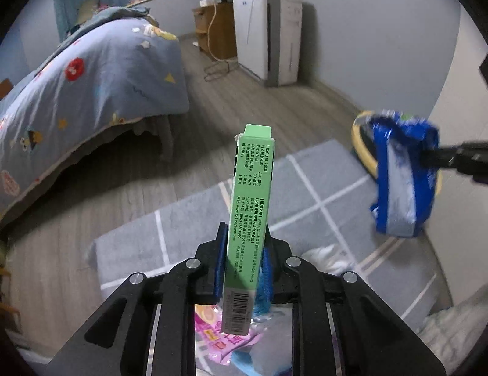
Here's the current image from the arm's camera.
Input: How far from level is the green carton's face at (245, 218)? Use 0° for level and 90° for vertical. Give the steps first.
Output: Normal (right, down, forward): x=-0.03, y=0.06, z=-1.00
Up: x=-0.05, y=-0.54, z=-0.84
Result: 36 degrees
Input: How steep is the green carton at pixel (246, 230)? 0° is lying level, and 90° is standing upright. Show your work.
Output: Ends: lower (234, 334); upper (257, 125)
Axis, upper to lower (right, down, forward): x=-0.10, y=0.99, z=0.10
Up: x=-0.05, y=-0.54, z=-0.84
Result: 38 degrees
